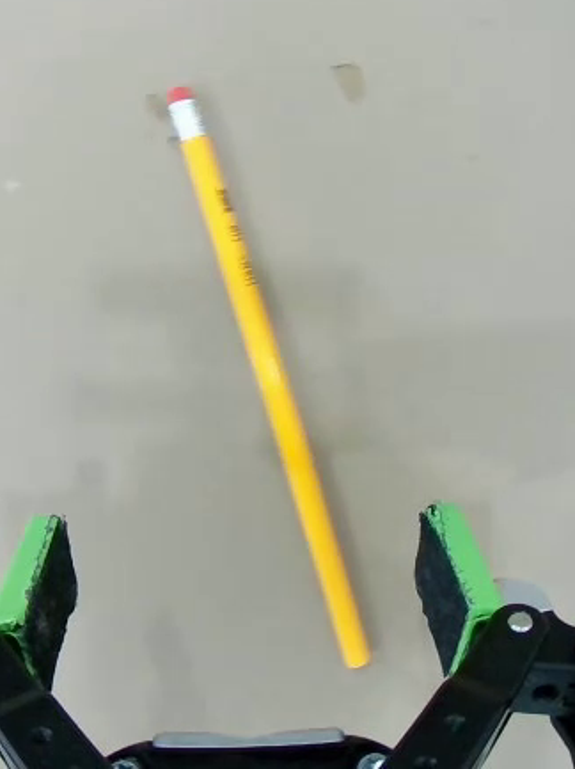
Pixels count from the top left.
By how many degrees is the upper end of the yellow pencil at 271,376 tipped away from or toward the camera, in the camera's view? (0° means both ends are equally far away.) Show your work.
Ends: upper 176,88; lower 359,666
Axis, lower to upper (right, down, forward): [-0.30, -0.95, -0.10]
Result: 6 deg toward
